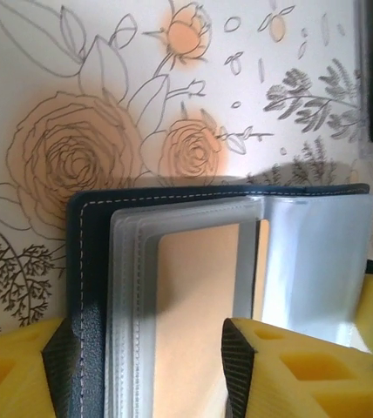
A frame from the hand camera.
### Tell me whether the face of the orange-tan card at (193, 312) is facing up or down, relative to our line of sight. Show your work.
Normal (right, down, forward): (0.66, 0.19, -0.72)
Result: Down.

